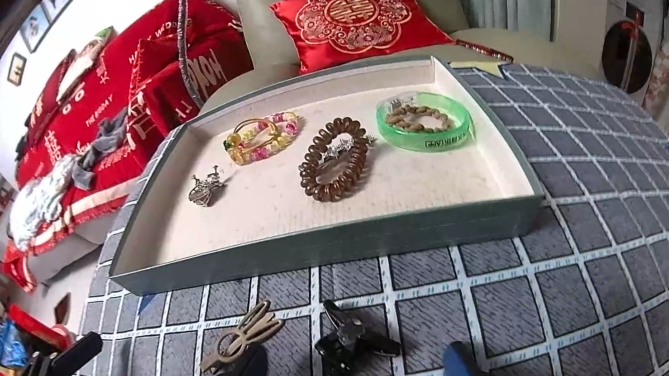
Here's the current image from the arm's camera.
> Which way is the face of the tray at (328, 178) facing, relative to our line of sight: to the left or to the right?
to the left
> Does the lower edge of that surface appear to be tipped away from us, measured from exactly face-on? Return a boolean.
false
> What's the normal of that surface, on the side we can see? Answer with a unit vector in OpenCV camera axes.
[-0.24, -0.69, -0.68]
